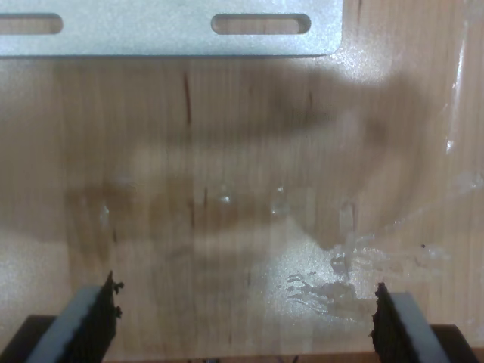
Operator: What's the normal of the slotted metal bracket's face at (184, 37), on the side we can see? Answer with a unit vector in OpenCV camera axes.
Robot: x=0.07, y=0.25, z=-0.97
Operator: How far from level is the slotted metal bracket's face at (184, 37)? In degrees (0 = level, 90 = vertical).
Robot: 1 degree
